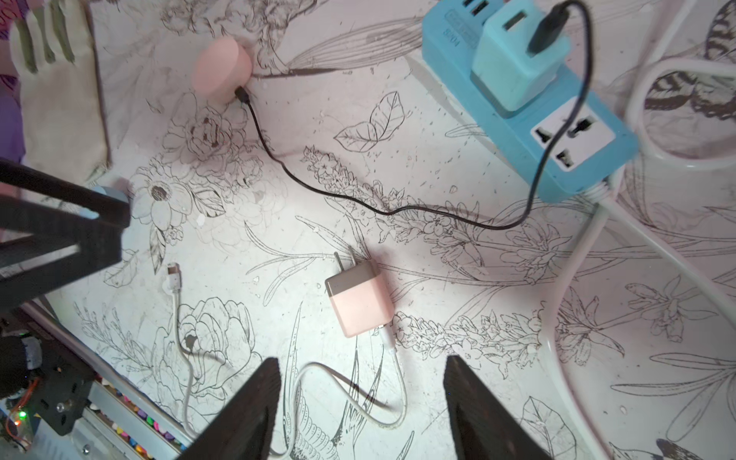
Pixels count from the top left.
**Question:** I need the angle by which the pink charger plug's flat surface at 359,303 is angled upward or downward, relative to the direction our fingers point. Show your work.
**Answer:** Normal (right, down, forward): (-0.20, -0.03, -0.98)
Fingers: (-0.01, -0.46, 0.89)
Result: Up by 29 degrees

